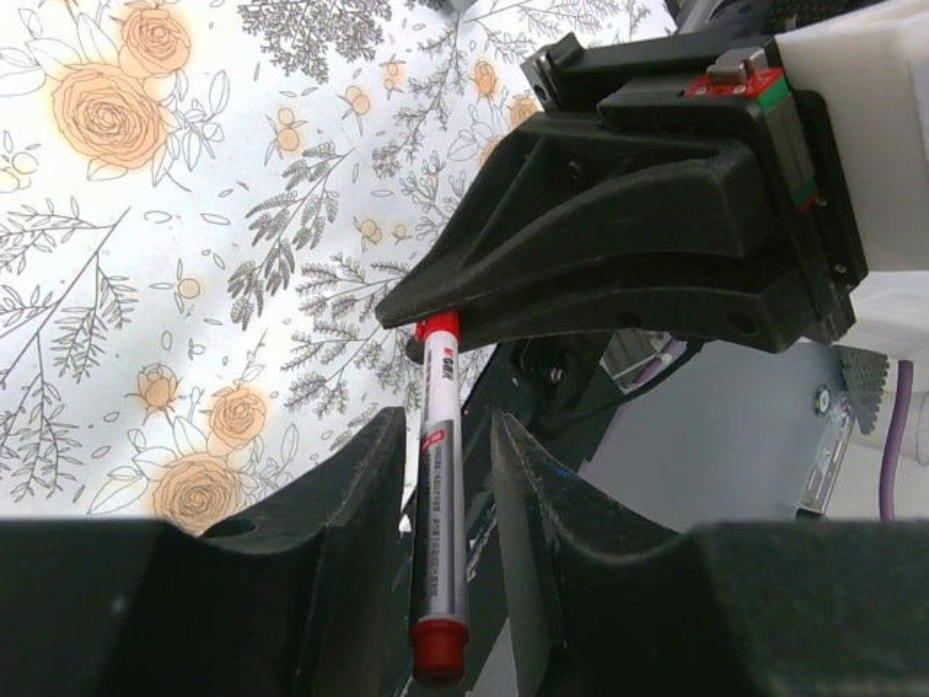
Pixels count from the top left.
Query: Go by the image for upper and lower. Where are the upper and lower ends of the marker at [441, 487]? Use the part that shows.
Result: [444, 312] and [439, 686]
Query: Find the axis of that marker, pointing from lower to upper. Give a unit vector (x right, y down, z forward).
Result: x=-0.02, y=-0.58, z=0.82
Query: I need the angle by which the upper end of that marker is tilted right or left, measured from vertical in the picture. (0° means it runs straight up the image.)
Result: Right by 1 deg
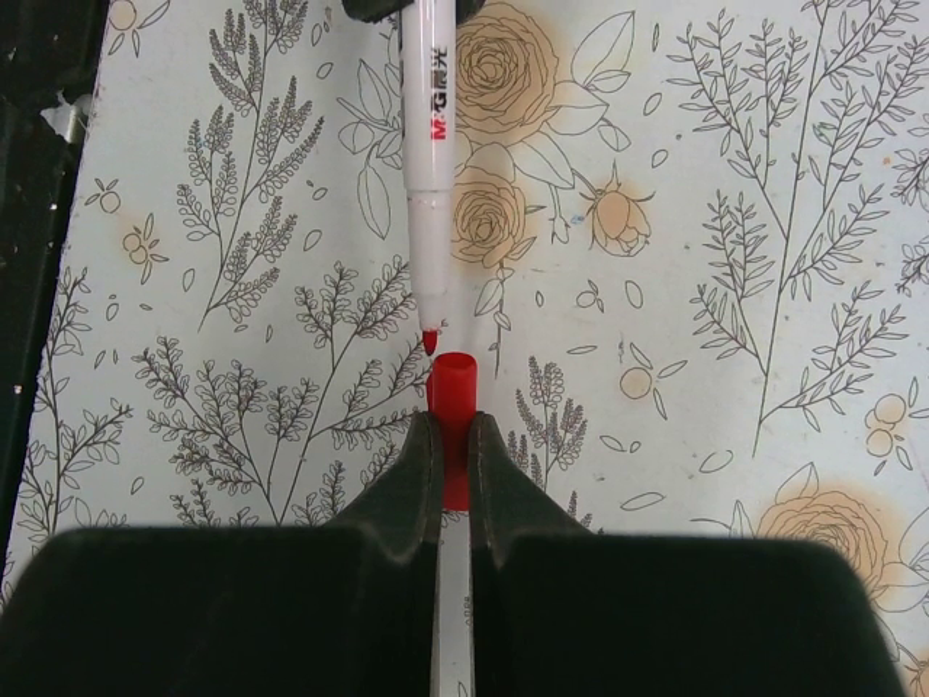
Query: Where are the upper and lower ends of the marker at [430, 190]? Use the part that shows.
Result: [426, 0] and [433, 354]
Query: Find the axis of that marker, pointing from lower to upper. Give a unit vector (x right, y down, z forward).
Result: x=0.00, y=-0.90, z=-0.44
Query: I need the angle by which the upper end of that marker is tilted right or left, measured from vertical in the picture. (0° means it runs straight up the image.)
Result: Left by 1 deg
